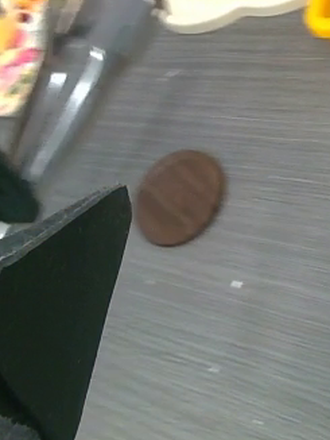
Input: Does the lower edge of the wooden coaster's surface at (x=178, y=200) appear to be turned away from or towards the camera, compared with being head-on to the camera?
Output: Towards
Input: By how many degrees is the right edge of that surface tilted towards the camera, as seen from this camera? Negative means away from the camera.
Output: 36
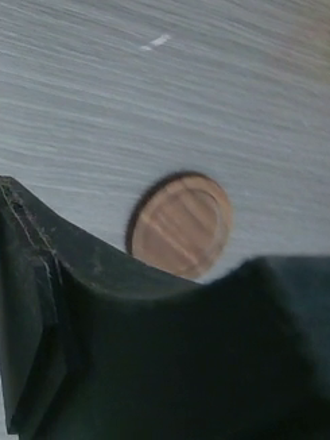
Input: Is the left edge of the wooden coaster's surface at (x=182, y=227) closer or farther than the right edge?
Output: Closer
